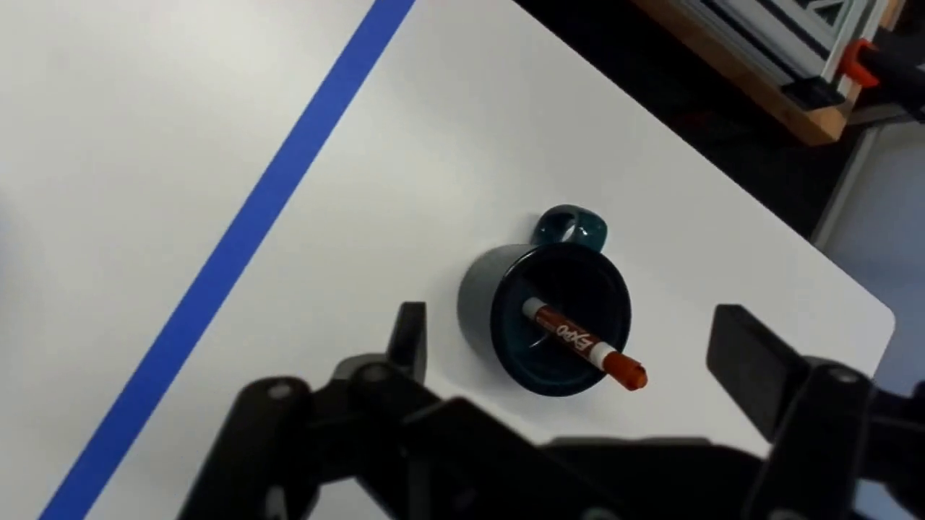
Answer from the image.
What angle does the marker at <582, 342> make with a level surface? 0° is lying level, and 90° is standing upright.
69°
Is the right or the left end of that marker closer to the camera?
right
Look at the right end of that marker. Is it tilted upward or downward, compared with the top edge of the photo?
down
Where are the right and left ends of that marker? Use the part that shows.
<645, 385> and <524, 302>
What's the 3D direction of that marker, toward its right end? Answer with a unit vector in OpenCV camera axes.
(0.48, 0.32, -0.82)
